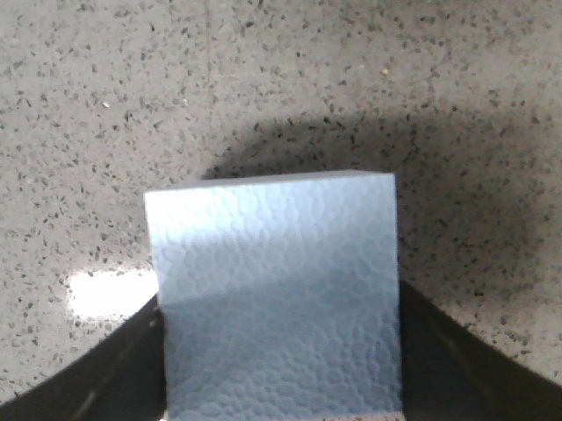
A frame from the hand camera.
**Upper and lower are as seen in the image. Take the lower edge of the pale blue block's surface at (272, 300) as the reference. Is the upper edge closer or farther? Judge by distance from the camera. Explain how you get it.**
Normal (right, down, forward): (0.02, 0.08, -1.00)
Result: closer

